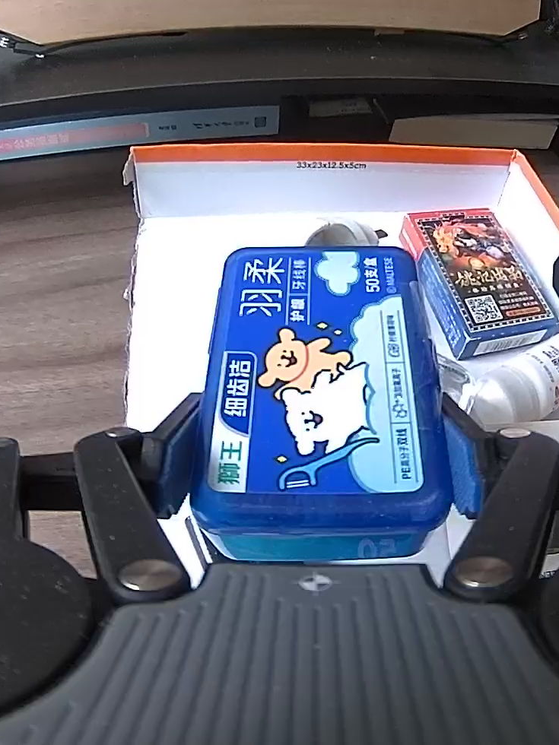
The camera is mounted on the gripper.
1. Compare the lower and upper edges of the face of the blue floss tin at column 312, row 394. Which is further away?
the upper edge
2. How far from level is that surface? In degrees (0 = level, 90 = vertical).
6 deg
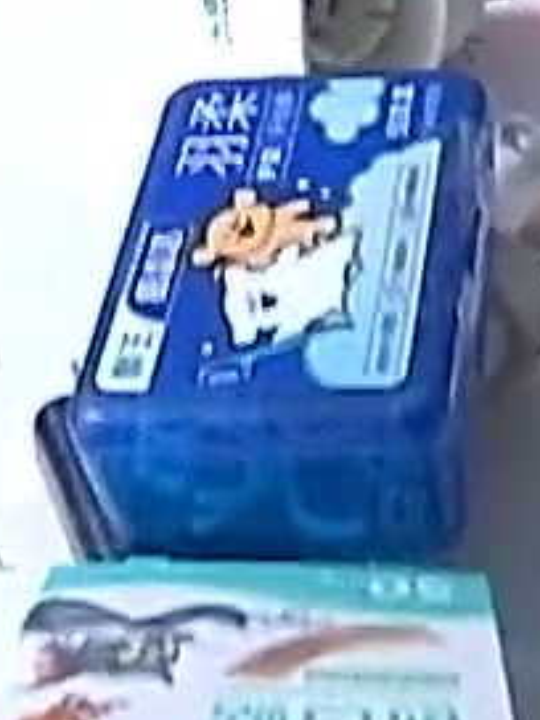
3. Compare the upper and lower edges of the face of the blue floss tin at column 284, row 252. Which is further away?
the upper edge
